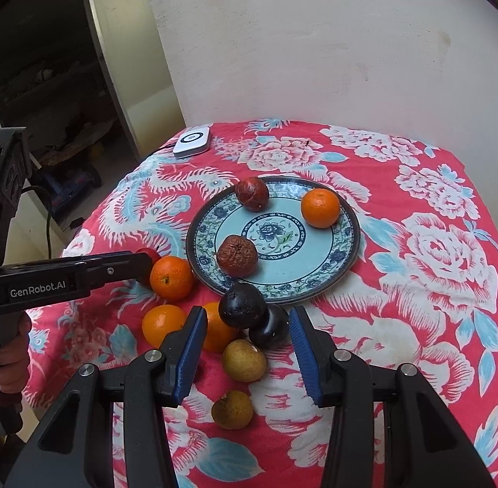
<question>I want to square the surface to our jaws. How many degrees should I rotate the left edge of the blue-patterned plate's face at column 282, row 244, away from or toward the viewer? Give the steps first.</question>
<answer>Normal (right, down, forward): (-0.15, -0.66, -0.74)
Line between the fingertips: (1.00, 0.00, 0.00)
Result: turn it 9° toward the viewer</answer>
